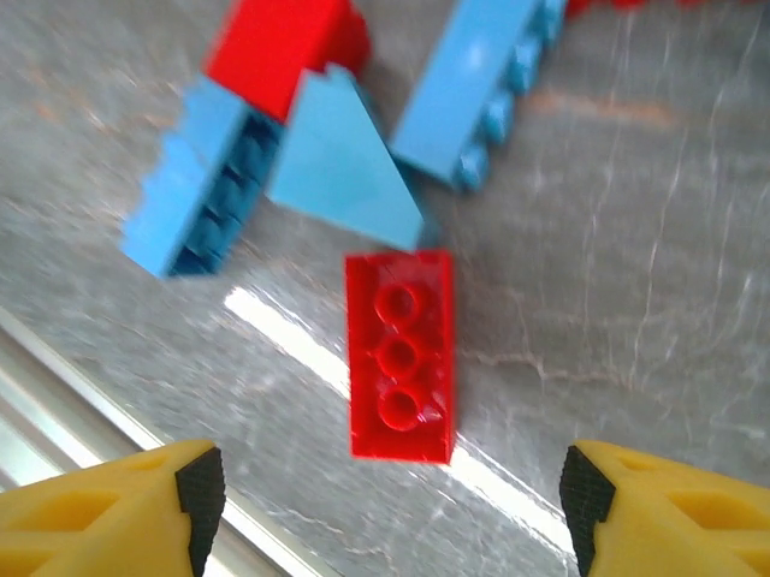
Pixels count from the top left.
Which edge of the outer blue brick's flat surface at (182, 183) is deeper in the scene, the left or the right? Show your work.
Normal (right, down, forward): (-0.26, 0.04, -0.96)
Result: left
